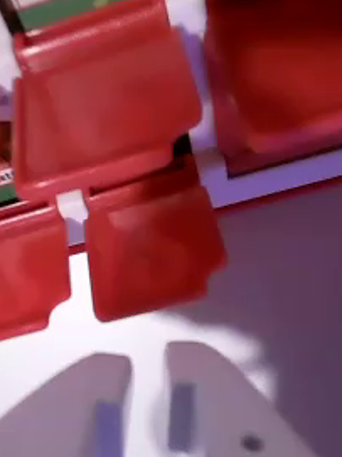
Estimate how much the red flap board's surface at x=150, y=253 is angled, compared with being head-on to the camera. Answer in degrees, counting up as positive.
38
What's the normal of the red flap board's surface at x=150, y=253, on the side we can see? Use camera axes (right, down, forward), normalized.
(-0.16, -0.63, -0.76)
